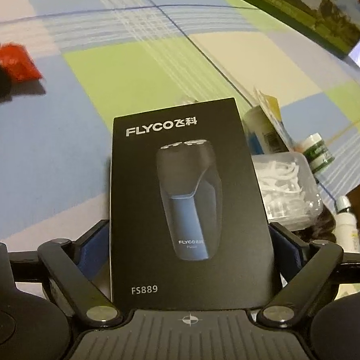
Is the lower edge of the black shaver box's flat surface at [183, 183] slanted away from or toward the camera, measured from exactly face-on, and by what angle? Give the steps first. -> Normal (right, down, forward): (-0.15, -0.50, -0.85)
Result: Toward by 30 degrees.
